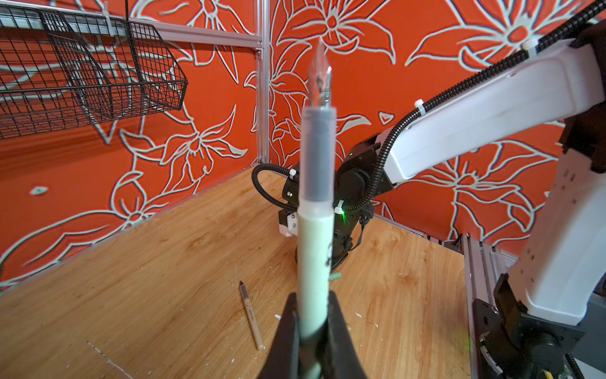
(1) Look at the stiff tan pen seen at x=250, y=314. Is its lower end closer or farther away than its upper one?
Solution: Closer.
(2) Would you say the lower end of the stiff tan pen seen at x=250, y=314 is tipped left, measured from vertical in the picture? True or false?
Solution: False.
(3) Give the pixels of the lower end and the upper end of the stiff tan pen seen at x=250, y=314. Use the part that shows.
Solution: x=261, y=350 and x=240, y=281
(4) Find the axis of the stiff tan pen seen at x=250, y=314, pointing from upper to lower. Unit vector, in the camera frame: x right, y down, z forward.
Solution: (0.47, 0.51, -0.72)
